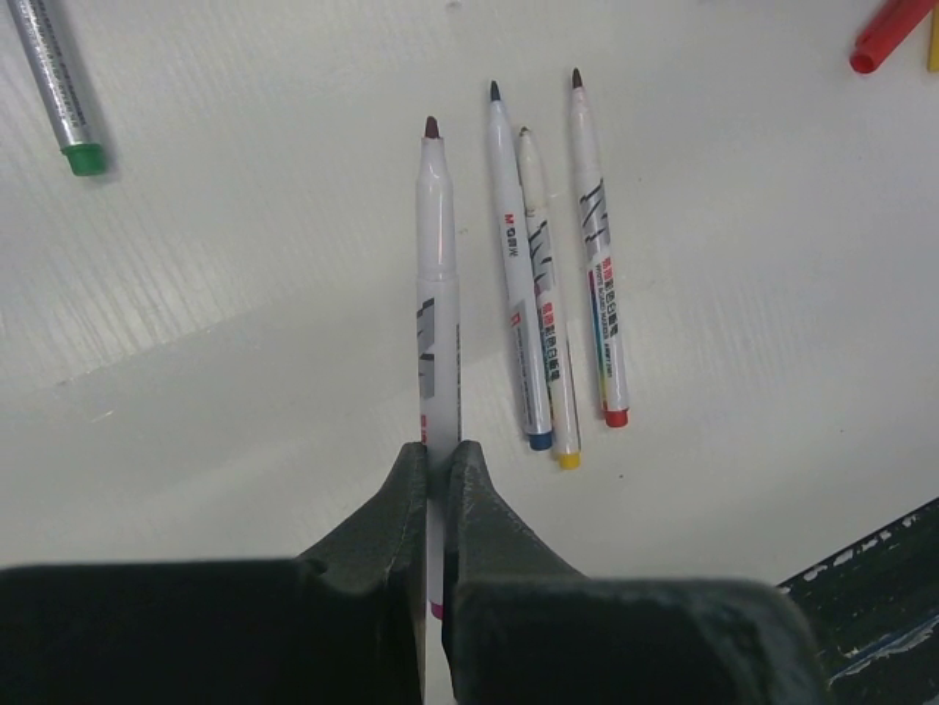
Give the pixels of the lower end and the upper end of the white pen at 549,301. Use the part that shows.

572,468 and 525,128

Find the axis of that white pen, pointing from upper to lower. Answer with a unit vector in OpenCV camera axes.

x=0.16, y=0.97, z=0.19

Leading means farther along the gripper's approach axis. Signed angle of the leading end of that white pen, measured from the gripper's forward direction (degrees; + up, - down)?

54

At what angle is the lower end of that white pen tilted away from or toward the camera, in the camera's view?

away from the camera by 8°

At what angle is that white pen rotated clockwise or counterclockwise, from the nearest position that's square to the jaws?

counterclockwise by 12°

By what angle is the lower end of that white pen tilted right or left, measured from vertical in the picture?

right by 8°

